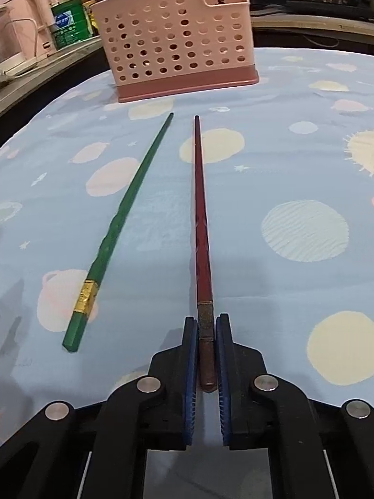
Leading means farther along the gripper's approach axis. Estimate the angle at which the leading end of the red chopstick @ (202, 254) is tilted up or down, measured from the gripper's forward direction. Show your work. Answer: Ends: upper (196, 115); lower (209, 392)
Axis, lower to upper (right, down, forward): x=0.00, y=-0.74, z=0.67
Fingers: x=0.07, y=-0.24, z=0.97
Result: 34° up
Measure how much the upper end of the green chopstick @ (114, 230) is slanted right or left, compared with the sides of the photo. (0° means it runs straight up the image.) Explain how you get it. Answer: Ends: upper (172, 113); lower (68, 351)
Result: 24° right
